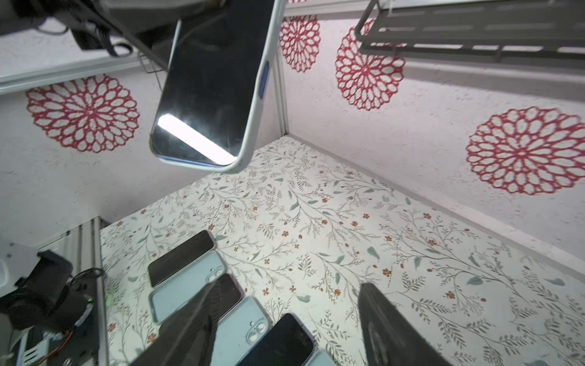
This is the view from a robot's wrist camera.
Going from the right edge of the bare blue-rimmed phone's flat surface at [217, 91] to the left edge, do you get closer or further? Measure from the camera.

Further.

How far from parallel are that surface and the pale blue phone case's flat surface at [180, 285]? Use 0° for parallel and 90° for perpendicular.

42 degrees.

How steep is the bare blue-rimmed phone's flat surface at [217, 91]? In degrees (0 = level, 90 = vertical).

42 degrees.

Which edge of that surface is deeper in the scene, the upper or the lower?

Upper.

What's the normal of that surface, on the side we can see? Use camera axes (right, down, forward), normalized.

(-0.30, -0.16, -0.94)

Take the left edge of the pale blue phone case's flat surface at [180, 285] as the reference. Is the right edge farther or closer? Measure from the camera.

Closer.

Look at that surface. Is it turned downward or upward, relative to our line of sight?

Up.

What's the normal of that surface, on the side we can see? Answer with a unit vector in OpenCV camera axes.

(-0.13, -0.77, -0.62)

